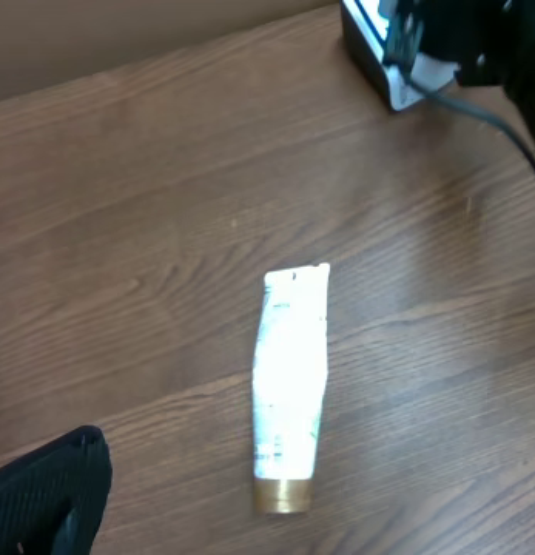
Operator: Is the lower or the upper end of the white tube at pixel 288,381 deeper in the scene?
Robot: The upper end.
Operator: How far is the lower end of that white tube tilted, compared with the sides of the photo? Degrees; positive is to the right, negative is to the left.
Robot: -2
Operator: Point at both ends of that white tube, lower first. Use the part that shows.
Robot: 284,512 and 293,262
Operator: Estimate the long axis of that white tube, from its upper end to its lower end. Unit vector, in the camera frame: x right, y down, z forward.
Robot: [-0.06, 0.92, -0.39]
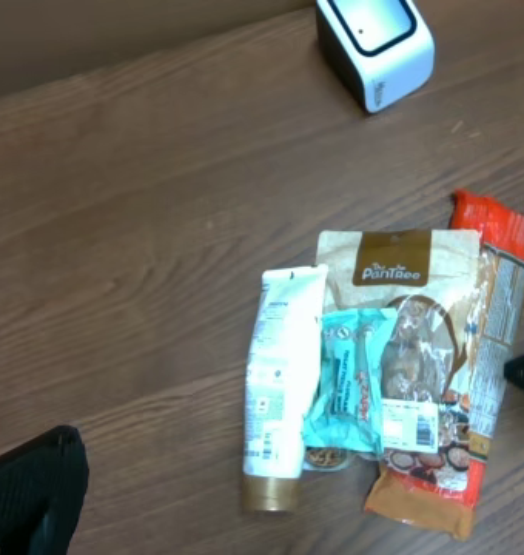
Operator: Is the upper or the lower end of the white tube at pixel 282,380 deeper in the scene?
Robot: The upper end.
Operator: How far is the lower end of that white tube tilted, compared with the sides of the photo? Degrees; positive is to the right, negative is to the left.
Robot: -7
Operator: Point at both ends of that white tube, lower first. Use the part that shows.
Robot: 265,511 and 298,262
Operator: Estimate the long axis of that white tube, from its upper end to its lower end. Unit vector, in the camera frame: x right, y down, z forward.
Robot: [-0.15, 0.93, -0.33]
